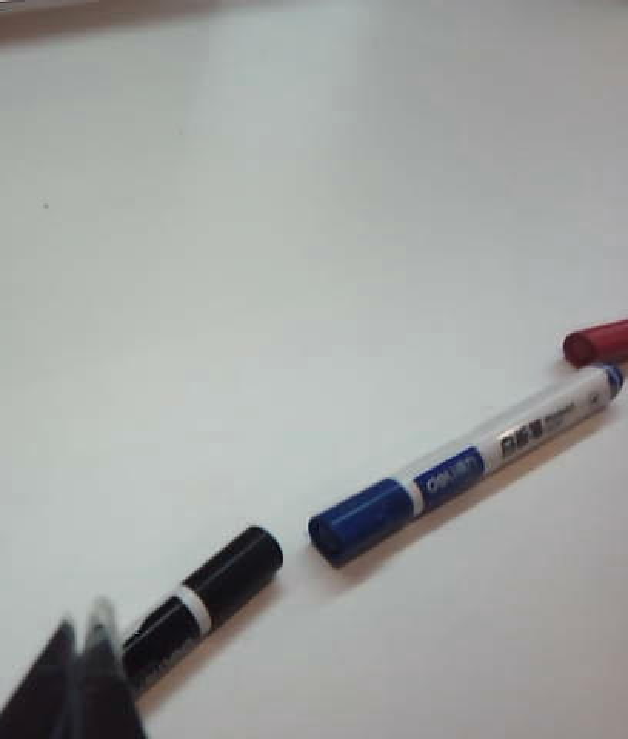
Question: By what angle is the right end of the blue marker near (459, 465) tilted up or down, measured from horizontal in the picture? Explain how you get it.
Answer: Ends: right (619, 370); left (317, 548)
Result: Up by 30 degrees

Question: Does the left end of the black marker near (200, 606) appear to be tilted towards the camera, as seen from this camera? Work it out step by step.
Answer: Ends: left (123, 677); right (273, 538)
Axis, right to left (right, down, forward): (-0.58, 0.45, -0.68)
Result: Yep

